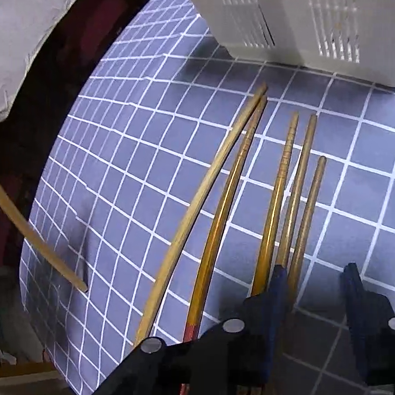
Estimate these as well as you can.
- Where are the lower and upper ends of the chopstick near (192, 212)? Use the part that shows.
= (138, 347) and (265, 84)
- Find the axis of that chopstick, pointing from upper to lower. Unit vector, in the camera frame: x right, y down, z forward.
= x=-0.46, y=0.89, z=0.06
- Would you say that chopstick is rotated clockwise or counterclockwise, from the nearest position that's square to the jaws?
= Clockwise.
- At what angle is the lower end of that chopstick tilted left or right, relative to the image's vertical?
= Left by 26°.
